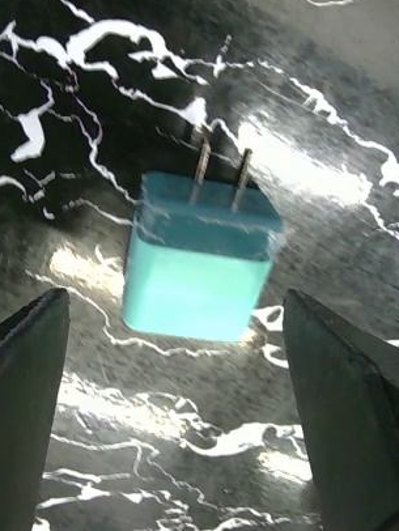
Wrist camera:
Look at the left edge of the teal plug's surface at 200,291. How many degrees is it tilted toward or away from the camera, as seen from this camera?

10 degrees toward the camera

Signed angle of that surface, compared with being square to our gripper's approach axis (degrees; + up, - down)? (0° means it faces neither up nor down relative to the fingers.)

19

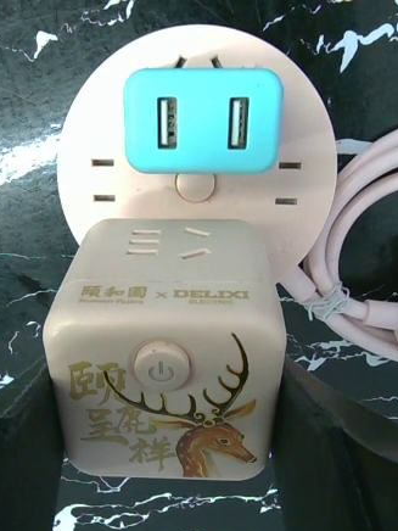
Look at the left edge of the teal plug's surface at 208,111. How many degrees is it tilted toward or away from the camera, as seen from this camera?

2 degrees toward the camera

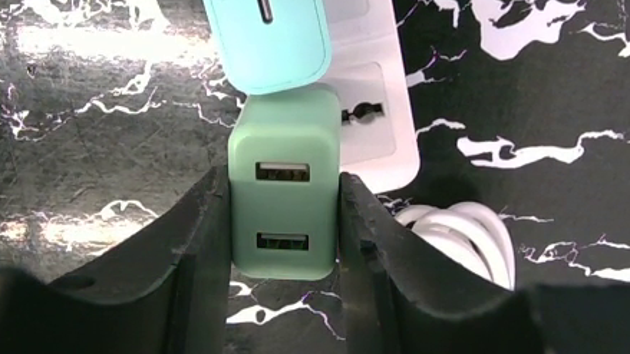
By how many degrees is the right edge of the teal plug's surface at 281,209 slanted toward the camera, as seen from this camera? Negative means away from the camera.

9

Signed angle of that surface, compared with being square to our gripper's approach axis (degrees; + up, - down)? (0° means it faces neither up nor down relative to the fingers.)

35

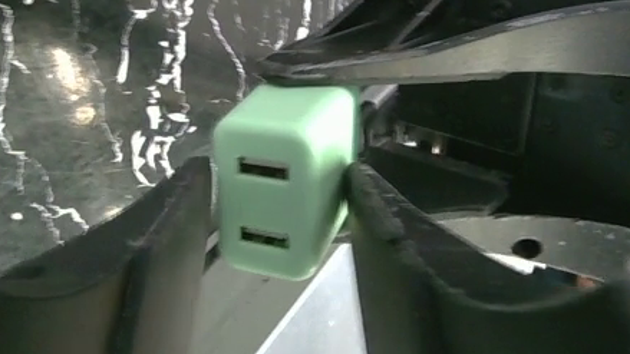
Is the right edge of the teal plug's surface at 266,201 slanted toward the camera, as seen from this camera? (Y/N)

Y

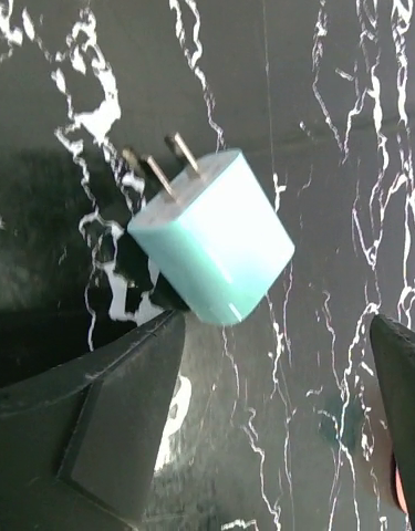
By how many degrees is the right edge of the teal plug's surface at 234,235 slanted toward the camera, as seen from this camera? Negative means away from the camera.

-40

